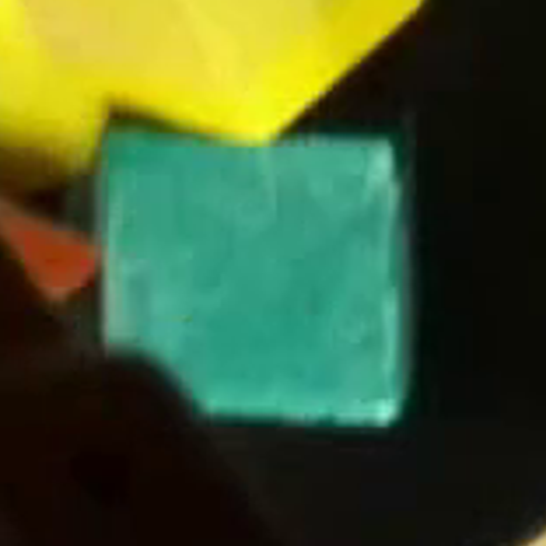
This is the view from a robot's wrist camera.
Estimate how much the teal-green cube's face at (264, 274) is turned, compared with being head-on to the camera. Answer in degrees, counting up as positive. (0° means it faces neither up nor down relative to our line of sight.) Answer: 10
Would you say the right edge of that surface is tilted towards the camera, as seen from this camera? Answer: yes
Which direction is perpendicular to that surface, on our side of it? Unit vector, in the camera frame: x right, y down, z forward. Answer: [-0.31, -0.16, -0.94]
